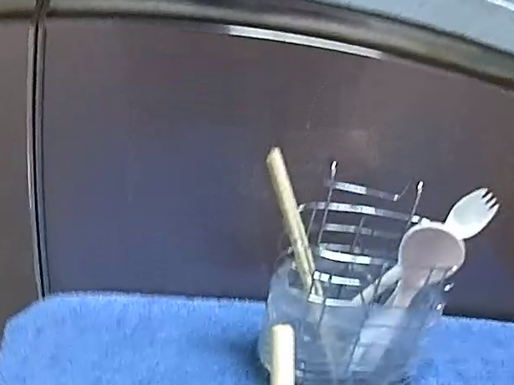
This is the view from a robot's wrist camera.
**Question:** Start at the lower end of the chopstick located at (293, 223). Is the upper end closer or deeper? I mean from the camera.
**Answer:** Closer.

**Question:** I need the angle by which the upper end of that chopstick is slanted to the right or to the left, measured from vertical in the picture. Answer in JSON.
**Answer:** {"direction": "left", "degrees": 16}

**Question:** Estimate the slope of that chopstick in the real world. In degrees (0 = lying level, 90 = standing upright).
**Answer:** 62 deg.

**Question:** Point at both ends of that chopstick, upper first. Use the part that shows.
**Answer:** (271, 148) and (314, 299)

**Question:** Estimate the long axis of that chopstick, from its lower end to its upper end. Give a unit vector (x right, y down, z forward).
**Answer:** [-0.28, -0.95, -0.15]

